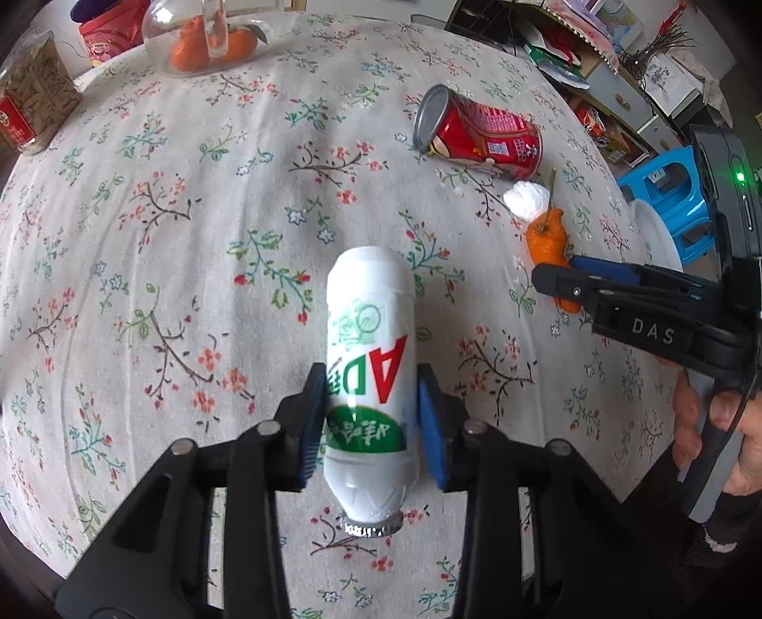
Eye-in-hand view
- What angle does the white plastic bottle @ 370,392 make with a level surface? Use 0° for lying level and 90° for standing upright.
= 1°.
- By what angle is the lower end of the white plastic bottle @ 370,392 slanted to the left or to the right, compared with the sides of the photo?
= 0°.
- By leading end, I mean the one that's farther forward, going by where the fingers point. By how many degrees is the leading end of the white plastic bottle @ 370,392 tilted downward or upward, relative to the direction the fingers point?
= Upward by 57°.
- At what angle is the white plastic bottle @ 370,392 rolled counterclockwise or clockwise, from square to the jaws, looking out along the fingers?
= 0°.
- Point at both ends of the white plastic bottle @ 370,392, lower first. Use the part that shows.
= 370,536 and 370,246
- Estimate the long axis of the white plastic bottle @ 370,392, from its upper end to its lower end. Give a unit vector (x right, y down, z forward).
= x=0.01, y=0.96, z=-0.27
